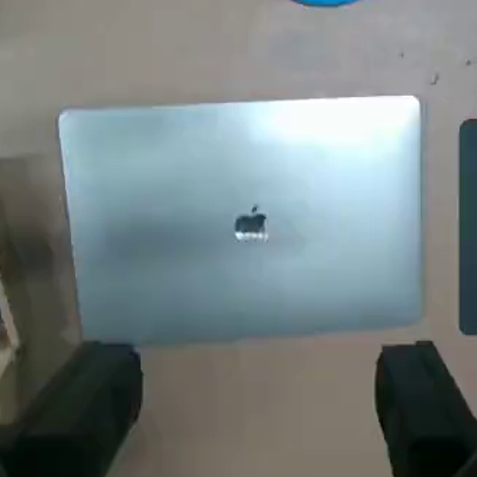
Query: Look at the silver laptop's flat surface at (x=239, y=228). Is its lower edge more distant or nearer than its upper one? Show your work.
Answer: Normal (right, down, forward): (0.00, 0.28, -0.96)
Result: More distant.
